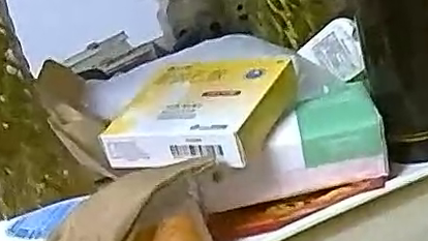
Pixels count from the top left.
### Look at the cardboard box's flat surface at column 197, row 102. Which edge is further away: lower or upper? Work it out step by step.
Normal (right, down, forward): (-0.27, -0.83, -0.49)
Result: upper

